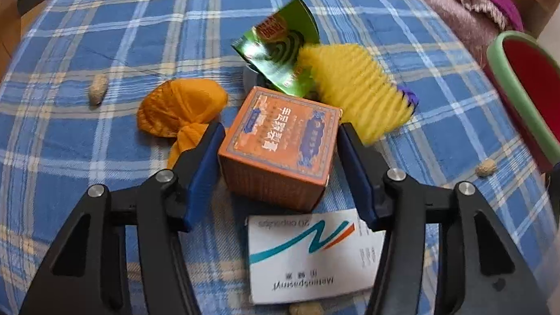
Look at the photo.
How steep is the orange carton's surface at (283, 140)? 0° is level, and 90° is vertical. 6°.
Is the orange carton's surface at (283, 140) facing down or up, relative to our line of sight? Up.
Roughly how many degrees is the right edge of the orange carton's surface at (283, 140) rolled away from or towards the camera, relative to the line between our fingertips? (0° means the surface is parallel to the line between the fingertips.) 3° away from the camera.
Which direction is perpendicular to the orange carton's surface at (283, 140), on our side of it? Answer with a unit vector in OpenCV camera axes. [0.05, -0.44, -0.89]
